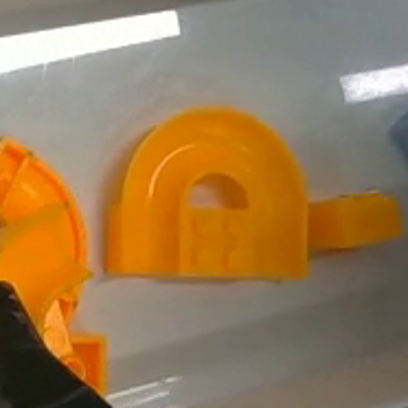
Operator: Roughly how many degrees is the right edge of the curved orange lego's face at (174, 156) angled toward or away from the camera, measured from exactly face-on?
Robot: Away from the camera by 24 degrees.
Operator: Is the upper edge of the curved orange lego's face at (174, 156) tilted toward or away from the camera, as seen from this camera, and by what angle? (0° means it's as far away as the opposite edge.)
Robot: Away from the camera by 4 degrees.
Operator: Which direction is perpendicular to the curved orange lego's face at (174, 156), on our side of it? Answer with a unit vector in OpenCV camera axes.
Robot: [0.44, -0.01, -0.90]
